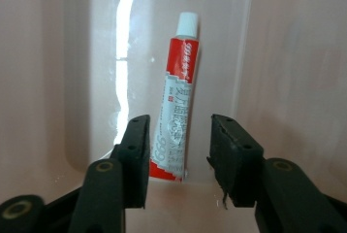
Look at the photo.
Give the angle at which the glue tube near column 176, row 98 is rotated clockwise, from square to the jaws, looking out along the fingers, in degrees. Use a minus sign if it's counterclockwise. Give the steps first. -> Ends: upper column 189, row 12; lower column 164, row 179
Axis, lower to upper (right, down, forward): x=0.14, y=-0.97, z=-0.20
Fingers: x=-0.04, y=-0.30, z=0.95
Result: 8
